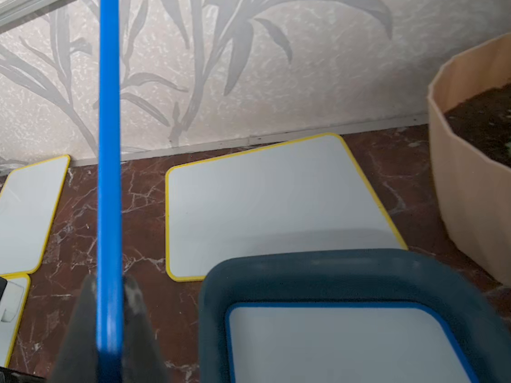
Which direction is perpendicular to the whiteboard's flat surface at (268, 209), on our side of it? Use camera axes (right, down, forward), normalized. x=-0.14, y=-0.57, z=-0.81
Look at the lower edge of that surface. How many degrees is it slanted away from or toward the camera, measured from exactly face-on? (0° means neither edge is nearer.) 32° toward the camera
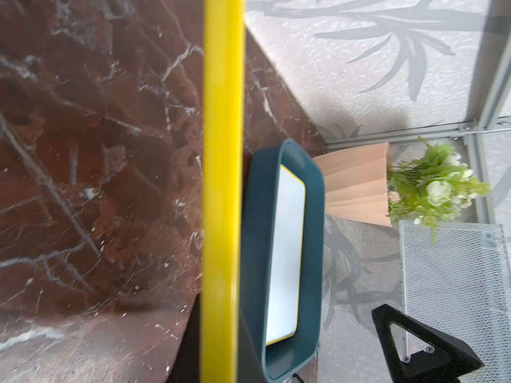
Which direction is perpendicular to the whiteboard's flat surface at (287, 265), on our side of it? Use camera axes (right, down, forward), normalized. x=0.85, y=0.01, z=-0.52
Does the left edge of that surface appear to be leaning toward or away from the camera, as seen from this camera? toward the camera
